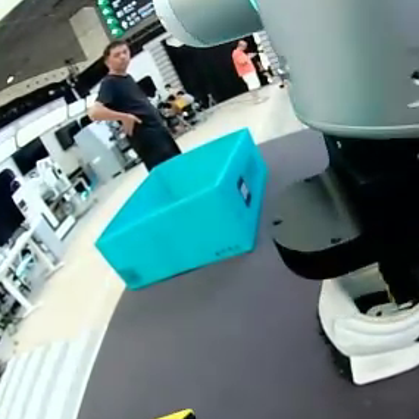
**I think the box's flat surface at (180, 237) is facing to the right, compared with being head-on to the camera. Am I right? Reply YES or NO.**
NO

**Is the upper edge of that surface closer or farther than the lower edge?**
closer

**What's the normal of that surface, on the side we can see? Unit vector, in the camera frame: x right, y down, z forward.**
[-0.18, 0.51, -0.84]

